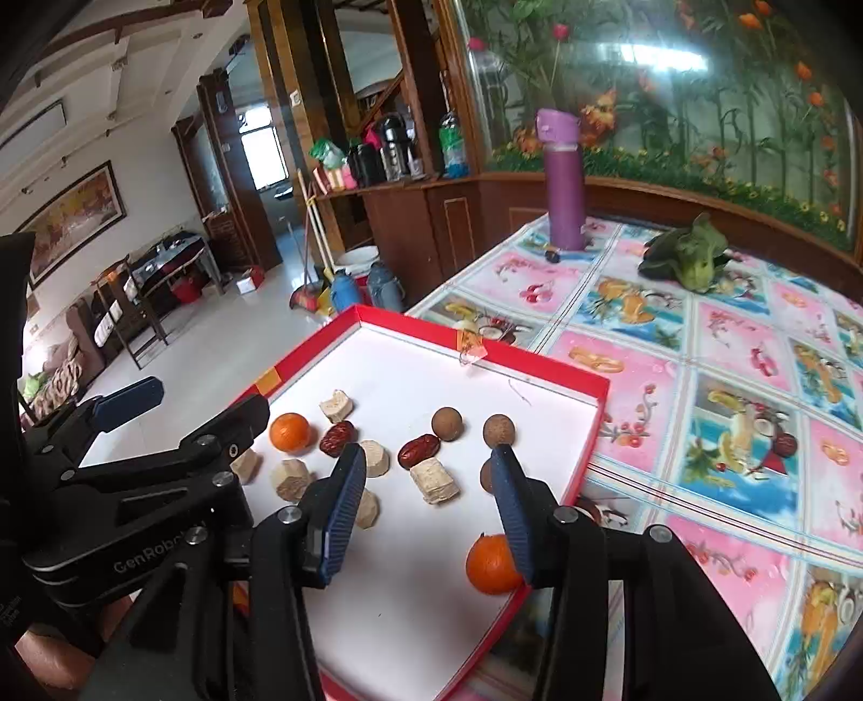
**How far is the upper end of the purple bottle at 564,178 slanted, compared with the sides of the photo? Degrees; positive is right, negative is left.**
-5

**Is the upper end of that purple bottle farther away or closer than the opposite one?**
closer

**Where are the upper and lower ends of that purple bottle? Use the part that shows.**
555,108 and 567,250

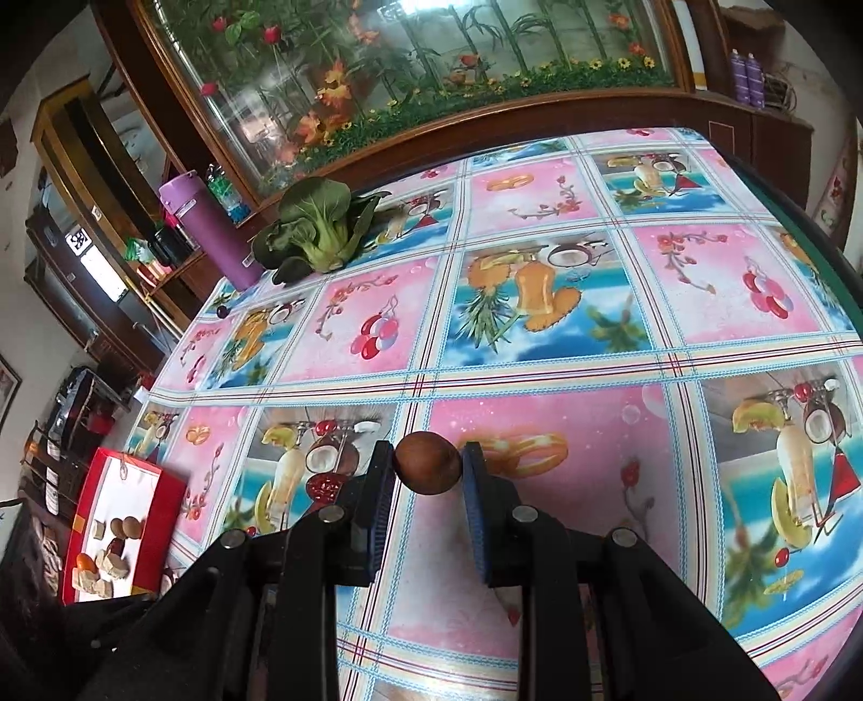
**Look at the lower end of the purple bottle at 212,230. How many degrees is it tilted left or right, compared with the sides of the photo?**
right by 35°

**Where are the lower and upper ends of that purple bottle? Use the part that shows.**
252,285 and 175,174

